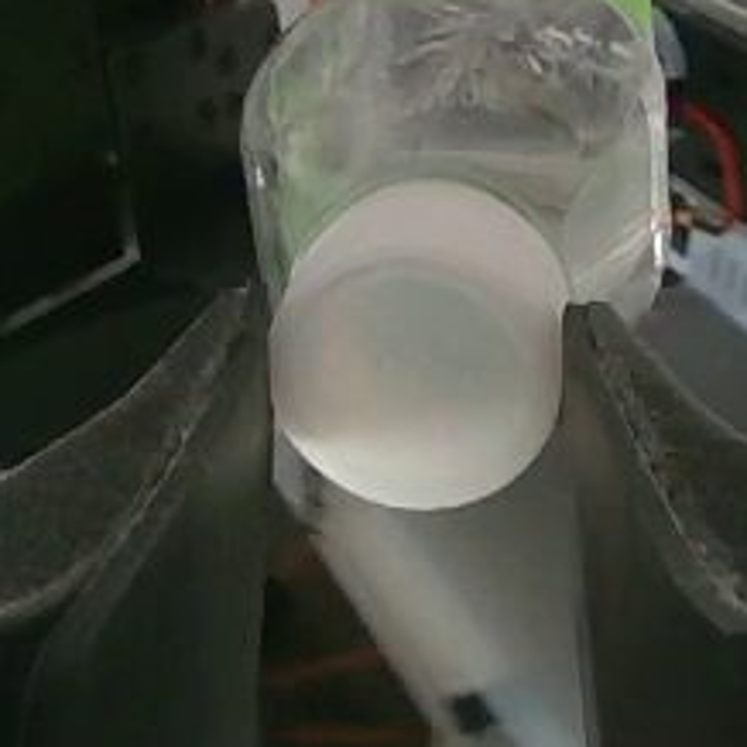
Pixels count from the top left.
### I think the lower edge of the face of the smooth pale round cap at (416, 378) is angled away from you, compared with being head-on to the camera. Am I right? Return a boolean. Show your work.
Normal (right, down, forward): (-0.14, 0.36, -0.92)
Result: True

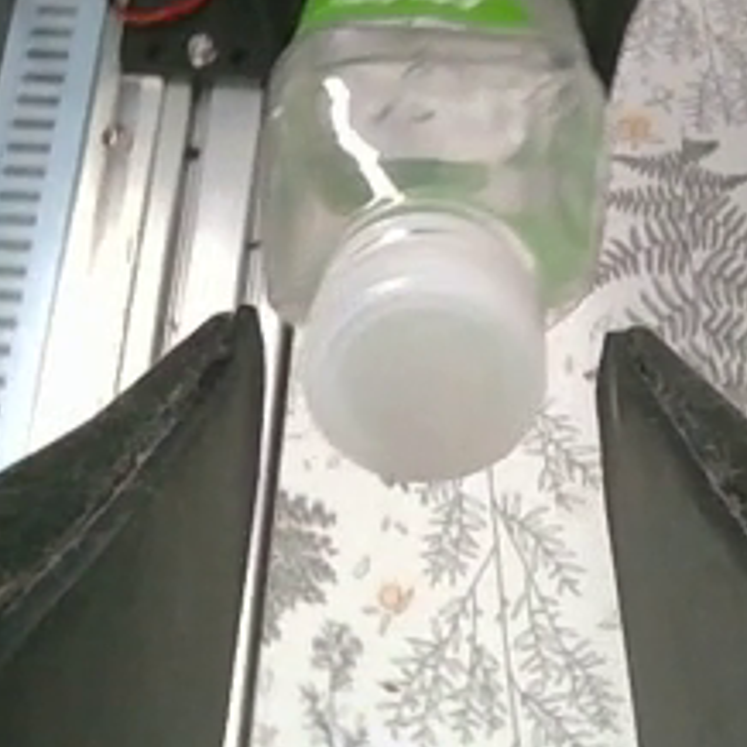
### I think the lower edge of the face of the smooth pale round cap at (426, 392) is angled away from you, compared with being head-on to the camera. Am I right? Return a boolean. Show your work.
Normal (right, down, forward): (0.02, 0.54, -0.84)
Result: True

